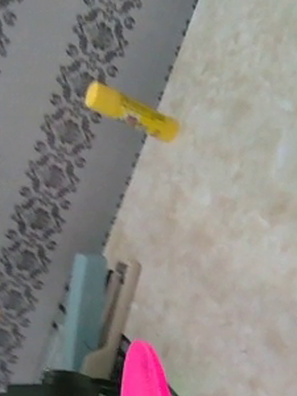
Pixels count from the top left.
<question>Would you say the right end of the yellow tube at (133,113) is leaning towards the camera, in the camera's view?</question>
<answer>nope</answer>
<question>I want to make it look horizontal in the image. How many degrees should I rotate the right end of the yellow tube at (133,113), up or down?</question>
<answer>turn it up by 27°</answer>
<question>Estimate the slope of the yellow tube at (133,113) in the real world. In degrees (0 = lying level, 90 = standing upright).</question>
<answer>89°</answer>
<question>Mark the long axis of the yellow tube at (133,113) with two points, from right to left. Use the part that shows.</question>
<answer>(176,135) and (87,90)</answer>
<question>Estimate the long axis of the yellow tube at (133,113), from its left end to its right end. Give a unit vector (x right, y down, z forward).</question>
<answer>x=0.81, y=0.31, z=0.49</answer>
